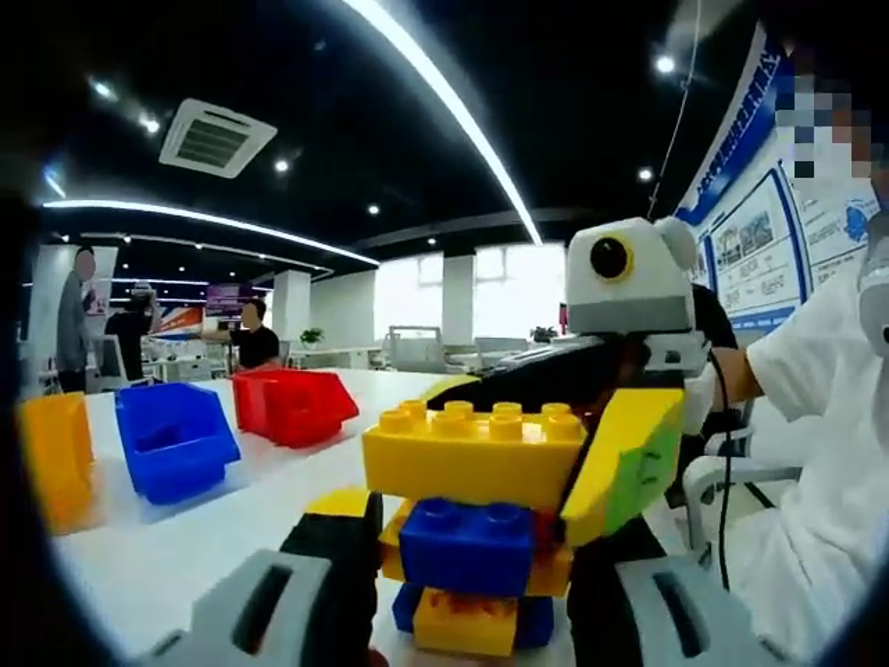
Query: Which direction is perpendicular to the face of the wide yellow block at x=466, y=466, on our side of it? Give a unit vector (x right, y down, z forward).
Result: [-0.27, -0.02, -0.96]
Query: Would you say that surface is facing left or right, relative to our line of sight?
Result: Left.
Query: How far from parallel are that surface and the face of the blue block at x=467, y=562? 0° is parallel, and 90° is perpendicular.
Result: 1 degree.
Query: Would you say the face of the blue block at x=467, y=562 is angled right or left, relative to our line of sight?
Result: Left.
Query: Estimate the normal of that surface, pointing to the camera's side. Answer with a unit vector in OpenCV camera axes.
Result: [-0.26, -0.03, -0.96]
